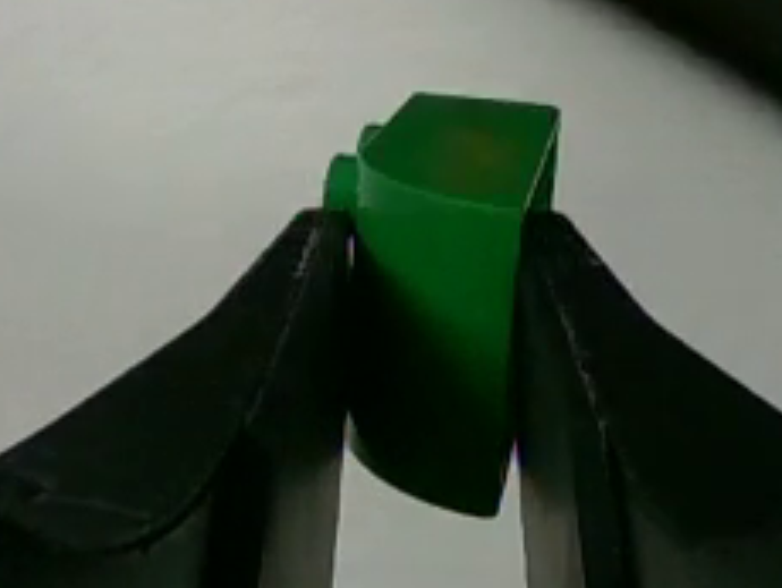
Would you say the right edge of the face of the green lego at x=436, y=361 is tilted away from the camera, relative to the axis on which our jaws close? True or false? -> False.
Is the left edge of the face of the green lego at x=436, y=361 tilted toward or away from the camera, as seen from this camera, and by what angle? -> Away by 23 deg.
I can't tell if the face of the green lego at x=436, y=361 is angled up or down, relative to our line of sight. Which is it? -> Down.
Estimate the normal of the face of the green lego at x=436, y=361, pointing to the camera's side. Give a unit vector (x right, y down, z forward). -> (-0.37, 0.43, -0.82)
